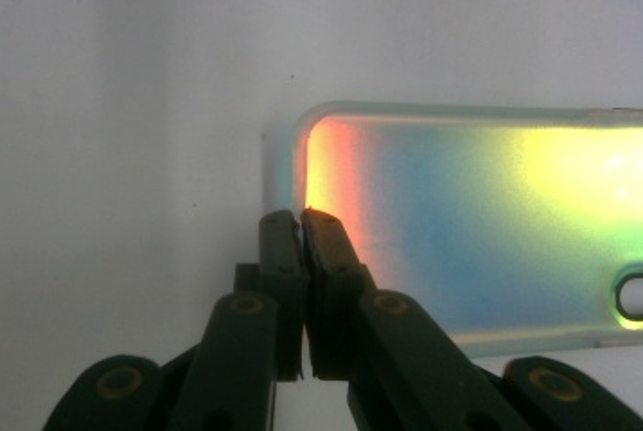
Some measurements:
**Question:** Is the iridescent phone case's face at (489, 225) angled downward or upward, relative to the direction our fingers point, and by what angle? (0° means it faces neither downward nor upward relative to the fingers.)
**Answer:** up by 16°

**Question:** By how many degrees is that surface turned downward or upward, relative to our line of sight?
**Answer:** down by 4°

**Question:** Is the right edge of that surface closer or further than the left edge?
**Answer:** further

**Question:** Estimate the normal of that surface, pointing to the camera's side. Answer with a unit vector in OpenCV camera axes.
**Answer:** [0.27, 0.03, -0.96]

